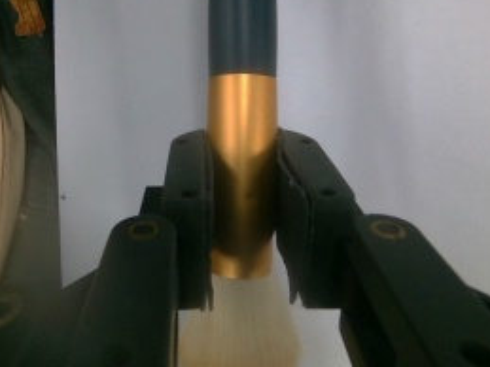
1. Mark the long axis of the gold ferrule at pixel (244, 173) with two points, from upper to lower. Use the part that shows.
(242, 74) and (246, 277)
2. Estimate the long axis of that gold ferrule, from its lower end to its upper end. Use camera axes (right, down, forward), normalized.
x=-0.01, y=-1.00, z=-0.10
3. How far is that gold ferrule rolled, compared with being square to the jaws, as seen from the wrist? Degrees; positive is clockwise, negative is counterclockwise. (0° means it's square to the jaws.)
-1
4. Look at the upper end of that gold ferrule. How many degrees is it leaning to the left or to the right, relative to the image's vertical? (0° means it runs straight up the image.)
Left by 1°
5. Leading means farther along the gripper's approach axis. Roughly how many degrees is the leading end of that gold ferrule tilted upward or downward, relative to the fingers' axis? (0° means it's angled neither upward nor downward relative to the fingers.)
Up by 71°
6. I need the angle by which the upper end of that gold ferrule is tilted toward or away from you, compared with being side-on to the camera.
Toward by 5°
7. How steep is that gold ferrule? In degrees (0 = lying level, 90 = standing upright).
6°
